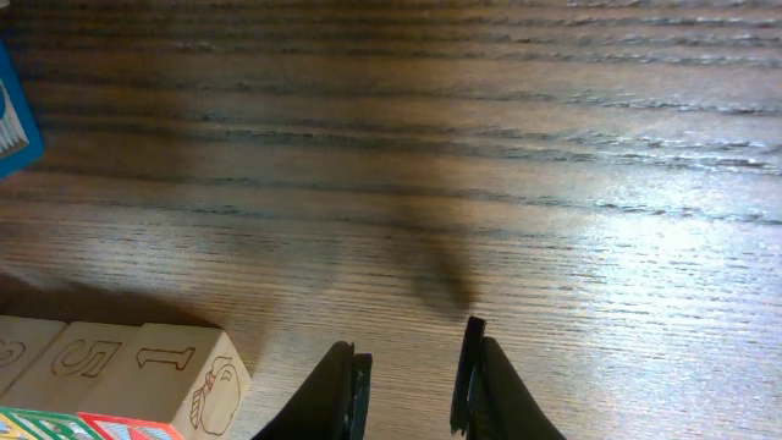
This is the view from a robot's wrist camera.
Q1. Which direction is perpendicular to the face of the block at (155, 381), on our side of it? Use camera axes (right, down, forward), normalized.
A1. [-0.08, -0.78, -0.62]

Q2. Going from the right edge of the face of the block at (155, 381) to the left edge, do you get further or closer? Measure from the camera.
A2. further

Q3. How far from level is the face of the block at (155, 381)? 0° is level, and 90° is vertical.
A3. 88°

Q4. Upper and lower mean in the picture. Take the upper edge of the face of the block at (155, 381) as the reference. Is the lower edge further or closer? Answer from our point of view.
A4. closer

